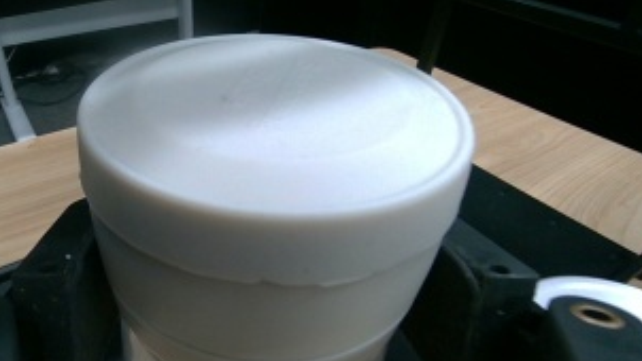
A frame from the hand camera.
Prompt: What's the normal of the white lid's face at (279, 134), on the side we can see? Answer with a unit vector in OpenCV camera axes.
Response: (0.17, -0.75, -0.64)

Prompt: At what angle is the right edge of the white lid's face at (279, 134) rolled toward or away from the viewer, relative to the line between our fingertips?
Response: 0 degrees.

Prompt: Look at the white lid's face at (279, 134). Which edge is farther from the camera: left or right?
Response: The right edge.

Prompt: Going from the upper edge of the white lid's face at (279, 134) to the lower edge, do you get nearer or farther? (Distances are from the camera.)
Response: Nearer.

